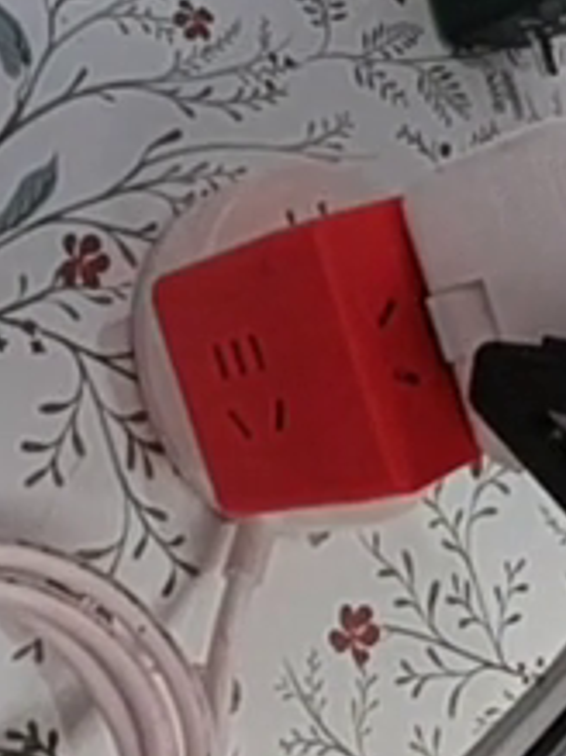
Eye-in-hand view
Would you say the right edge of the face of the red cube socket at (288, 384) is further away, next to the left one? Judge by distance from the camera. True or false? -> false
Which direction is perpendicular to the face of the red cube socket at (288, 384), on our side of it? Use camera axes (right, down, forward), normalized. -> x=-0.69, y=0.26, z=-0.68
